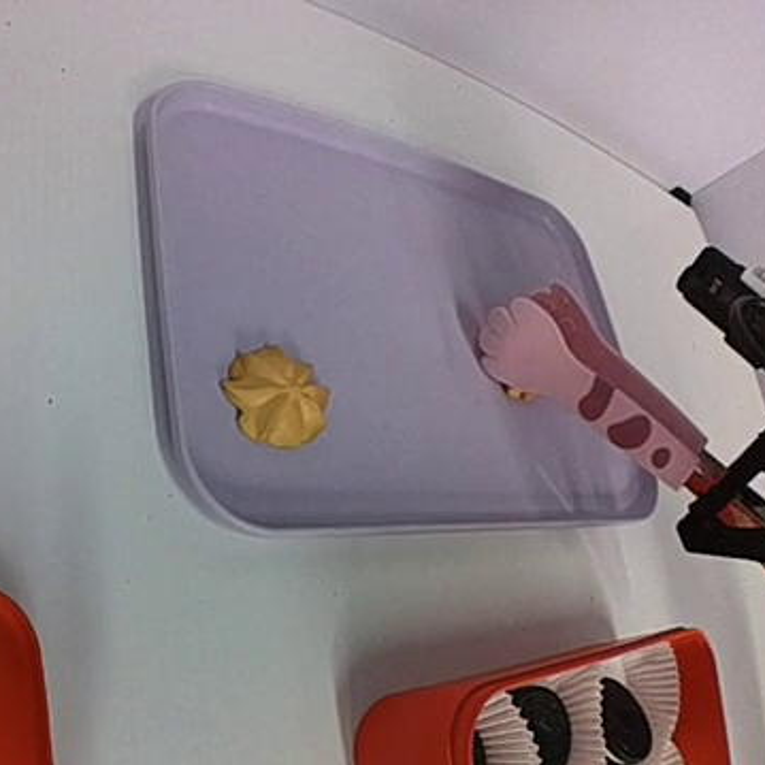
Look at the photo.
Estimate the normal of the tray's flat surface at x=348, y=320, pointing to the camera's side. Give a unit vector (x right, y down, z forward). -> (0.60, -0.41, -0.69)
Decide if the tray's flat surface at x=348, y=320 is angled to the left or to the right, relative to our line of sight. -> to the right
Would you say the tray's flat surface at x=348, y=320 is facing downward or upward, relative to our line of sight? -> upward
